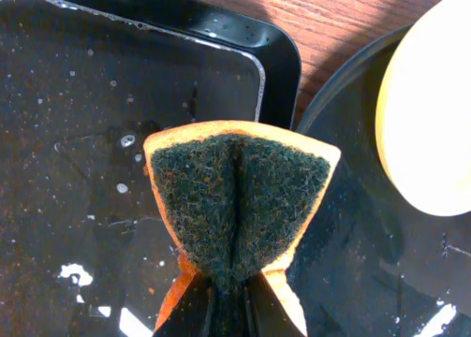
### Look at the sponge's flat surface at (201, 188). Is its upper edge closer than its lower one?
Yep.

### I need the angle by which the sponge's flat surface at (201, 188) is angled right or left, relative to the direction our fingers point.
2° right.

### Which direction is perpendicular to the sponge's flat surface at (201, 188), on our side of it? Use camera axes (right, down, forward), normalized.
(0.05, 0.11, -0.99)

